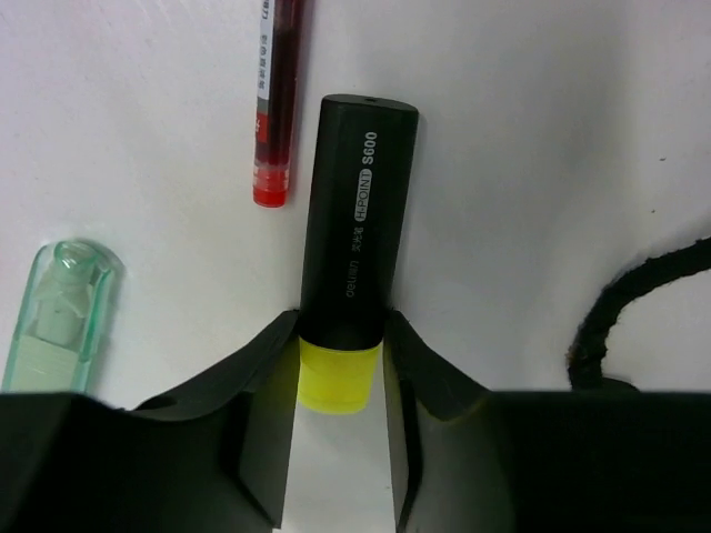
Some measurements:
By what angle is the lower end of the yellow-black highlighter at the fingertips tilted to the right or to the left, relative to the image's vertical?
to the left by 8°
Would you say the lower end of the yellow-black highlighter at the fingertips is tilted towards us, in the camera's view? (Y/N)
N
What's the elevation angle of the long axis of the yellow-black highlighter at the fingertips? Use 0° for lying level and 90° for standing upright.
5°
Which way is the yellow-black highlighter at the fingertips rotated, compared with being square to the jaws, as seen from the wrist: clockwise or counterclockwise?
clockwise
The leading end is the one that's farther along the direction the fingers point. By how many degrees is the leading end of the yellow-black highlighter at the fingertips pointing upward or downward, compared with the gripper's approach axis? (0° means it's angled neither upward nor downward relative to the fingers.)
upward by 68°
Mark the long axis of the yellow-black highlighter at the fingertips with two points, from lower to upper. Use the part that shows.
(327, 413) and (372, 97)
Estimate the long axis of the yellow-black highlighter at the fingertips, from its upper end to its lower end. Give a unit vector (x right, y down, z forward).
[-0.13, 0.88, 0.46]
